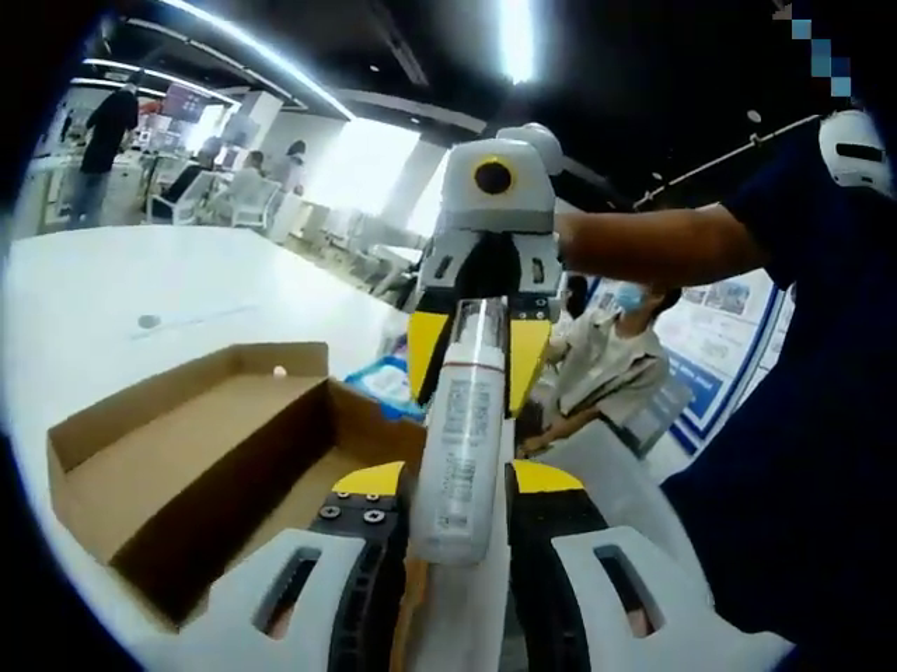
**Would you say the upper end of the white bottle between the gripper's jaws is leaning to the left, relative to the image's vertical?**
no

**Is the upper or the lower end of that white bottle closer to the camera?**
lower

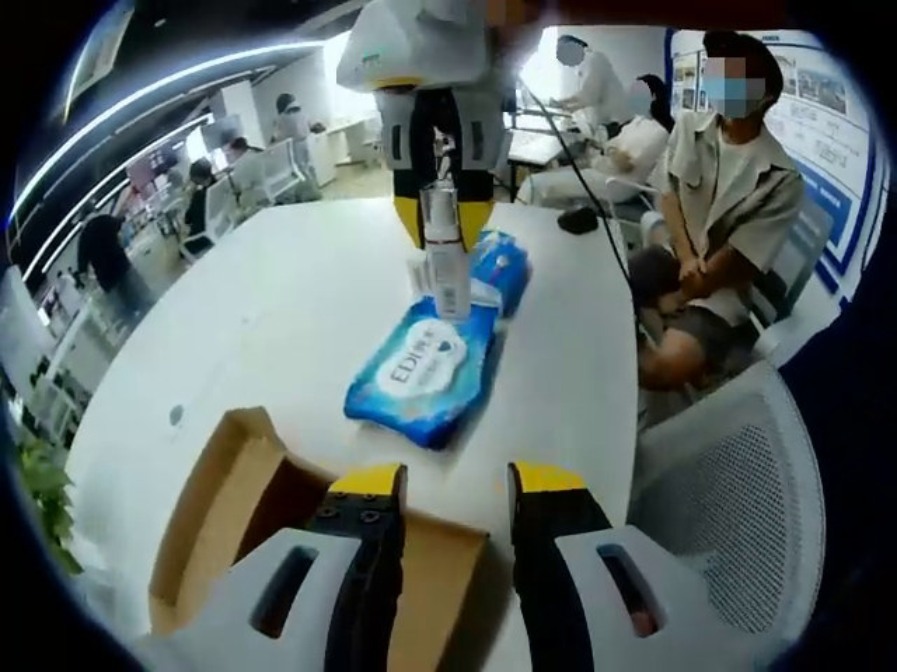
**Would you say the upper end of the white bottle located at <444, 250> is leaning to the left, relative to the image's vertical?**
yes

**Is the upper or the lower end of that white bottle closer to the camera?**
upper

